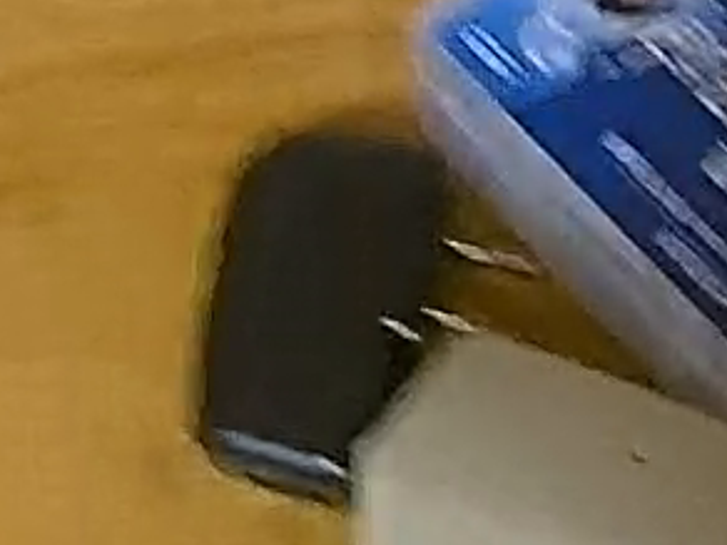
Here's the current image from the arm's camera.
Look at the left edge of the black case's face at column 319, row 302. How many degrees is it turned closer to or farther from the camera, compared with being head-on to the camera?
5 deg farther from the camera

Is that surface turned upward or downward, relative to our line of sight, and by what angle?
21 deg upward

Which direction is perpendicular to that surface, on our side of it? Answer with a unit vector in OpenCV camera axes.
x=-0.06, y=-0.38, z=-0.92

